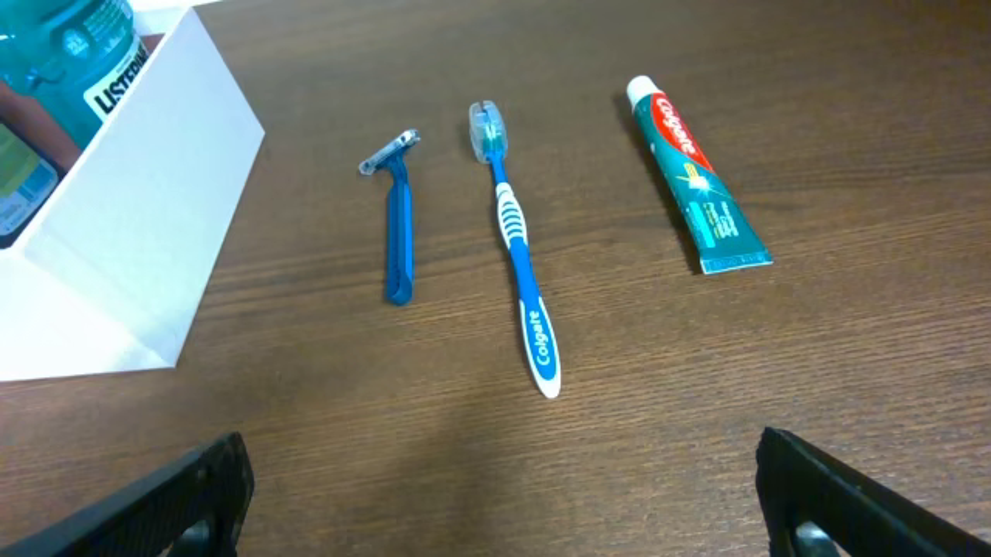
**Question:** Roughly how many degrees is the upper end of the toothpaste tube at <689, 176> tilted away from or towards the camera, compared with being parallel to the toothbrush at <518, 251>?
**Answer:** towards by 3°

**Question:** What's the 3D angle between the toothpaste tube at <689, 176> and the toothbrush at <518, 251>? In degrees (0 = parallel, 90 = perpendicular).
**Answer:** 4°

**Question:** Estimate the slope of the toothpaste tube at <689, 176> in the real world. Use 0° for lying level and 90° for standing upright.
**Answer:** 5°

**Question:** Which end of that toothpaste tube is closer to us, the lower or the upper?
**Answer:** lower

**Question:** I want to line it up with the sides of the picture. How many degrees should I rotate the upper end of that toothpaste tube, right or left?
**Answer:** turn it right by 29°

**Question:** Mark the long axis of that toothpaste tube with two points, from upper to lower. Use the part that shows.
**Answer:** <635, 78> and <743, 275>

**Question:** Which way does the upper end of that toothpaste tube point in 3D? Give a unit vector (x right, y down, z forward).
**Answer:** (-0.18, -0.82, 0.54)

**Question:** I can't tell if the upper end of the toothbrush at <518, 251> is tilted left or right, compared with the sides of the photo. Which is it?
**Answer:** left

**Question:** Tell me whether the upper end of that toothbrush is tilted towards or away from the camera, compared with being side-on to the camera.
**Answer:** away

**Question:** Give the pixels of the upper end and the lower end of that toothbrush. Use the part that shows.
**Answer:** <481, 101> and <554, 397>

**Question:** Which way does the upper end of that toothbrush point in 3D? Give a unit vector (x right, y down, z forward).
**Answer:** (-0.16, -0.79, 0.59)

